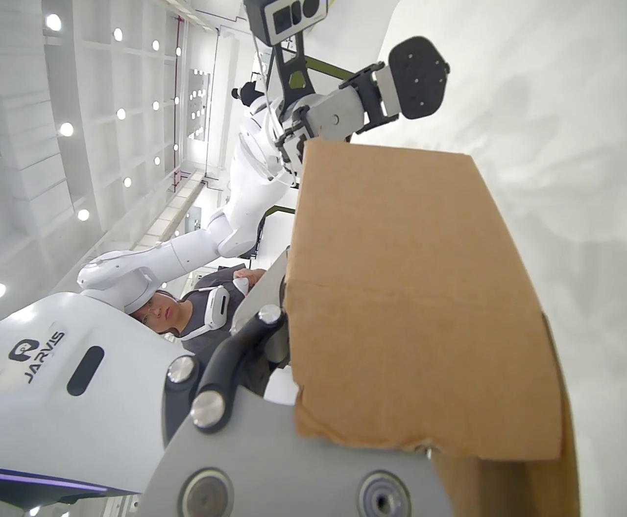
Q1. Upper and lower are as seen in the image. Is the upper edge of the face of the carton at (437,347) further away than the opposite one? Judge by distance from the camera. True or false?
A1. True

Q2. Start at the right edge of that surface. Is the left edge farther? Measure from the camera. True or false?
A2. False

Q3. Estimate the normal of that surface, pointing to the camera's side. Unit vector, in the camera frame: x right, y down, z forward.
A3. [0.09, -0.47, -0.88]

